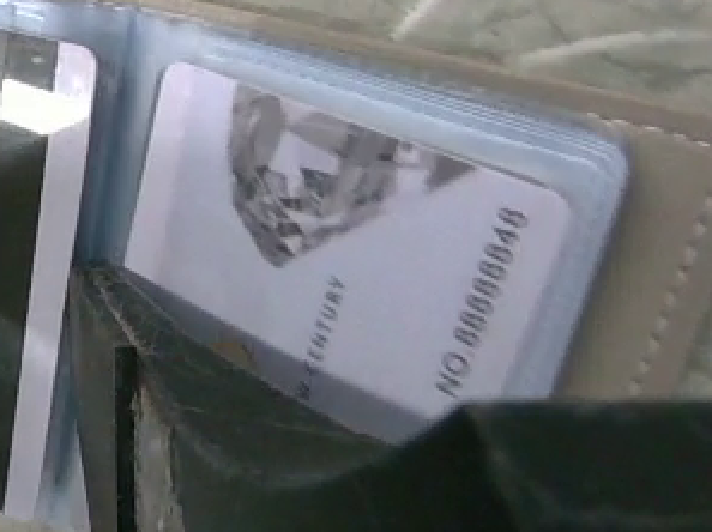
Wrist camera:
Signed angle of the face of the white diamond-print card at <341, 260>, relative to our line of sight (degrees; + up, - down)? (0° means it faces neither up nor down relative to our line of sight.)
-16
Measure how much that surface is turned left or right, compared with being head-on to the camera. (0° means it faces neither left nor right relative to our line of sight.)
left by 21 degrees
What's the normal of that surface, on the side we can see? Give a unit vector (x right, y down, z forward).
(-0.33, 0.27, -0.90)
